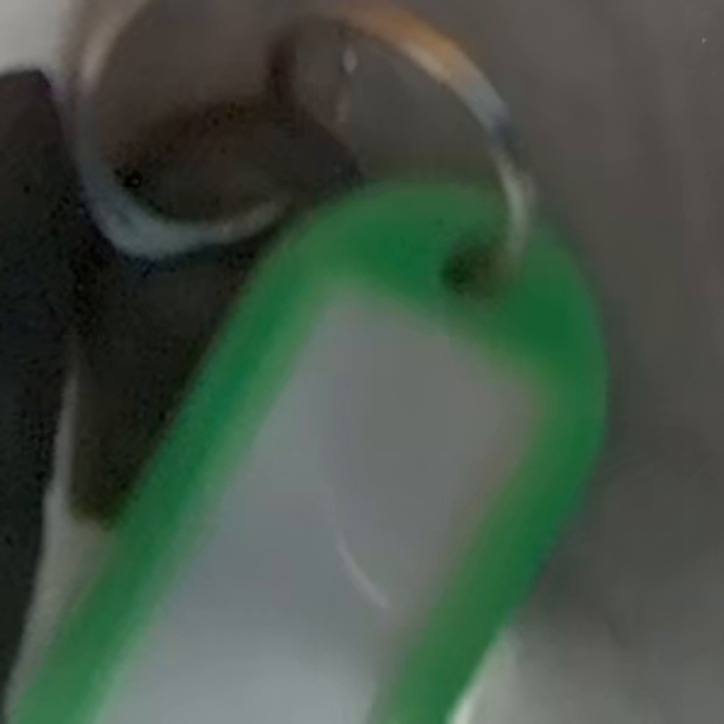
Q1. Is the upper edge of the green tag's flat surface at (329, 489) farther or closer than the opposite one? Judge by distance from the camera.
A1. Closer

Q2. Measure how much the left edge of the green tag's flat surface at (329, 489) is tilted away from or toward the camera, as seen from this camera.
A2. 0 deg

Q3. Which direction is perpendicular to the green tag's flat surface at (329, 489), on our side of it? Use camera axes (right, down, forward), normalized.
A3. [0.01, 0.43, -0.90]

